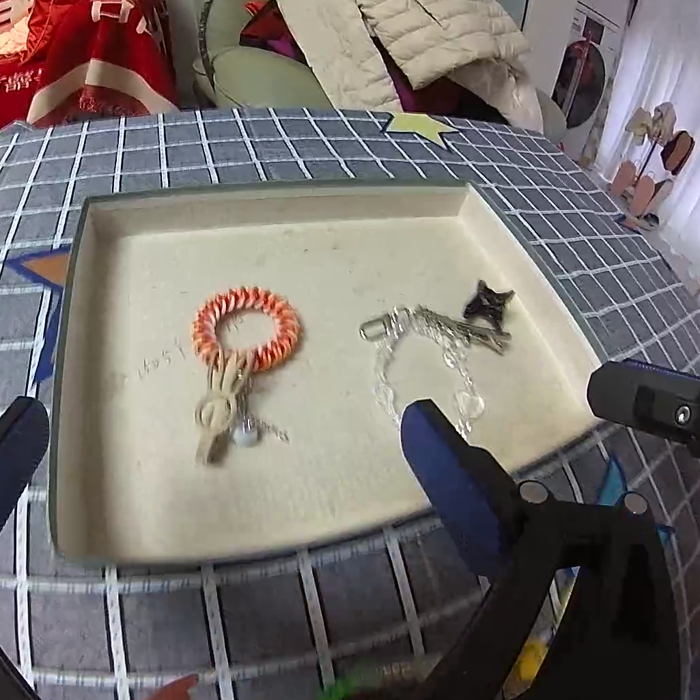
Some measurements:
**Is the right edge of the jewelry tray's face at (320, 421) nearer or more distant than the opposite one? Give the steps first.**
Normal (right, down, forward): x=0.25, y=-0.57, z=-0.78
Result: more distant

